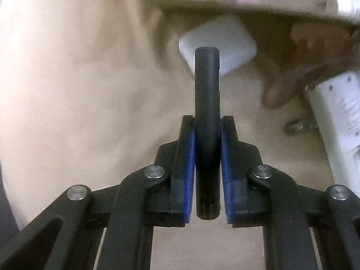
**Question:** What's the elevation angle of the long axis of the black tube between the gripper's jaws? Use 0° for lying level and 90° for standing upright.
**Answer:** 4°

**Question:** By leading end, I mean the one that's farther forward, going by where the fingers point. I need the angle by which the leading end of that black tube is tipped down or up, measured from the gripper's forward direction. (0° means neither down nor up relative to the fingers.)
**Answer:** 66° up

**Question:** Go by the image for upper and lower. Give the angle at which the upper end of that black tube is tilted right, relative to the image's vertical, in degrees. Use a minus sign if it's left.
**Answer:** 0

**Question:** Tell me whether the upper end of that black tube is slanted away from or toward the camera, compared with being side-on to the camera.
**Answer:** toward

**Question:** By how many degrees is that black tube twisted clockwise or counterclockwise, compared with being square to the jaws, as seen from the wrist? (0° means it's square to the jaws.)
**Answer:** 0°

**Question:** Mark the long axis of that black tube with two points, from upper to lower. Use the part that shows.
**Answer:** (x=208, y=47) and (x=207, y=219)

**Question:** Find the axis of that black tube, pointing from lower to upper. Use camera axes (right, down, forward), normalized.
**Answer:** (0.01, -0.99, -0.16)

